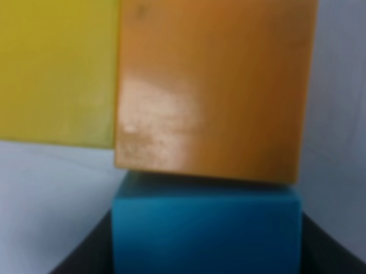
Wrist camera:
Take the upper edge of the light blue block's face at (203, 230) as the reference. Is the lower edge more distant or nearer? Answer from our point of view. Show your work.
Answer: Normal (right, down, forward): [0.02, 0.15, -0.99]
Result: More distant.
